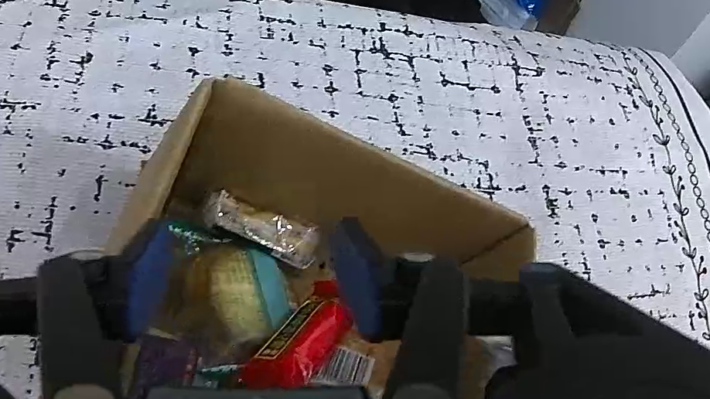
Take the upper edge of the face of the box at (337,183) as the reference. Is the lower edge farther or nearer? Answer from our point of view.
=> farther
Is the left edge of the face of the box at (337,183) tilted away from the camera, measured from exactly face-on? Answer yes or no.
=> yes
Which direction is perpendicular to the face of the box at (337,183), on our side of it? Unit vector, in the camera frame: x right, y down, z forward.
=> [-0.17, 0.77, -0.62]
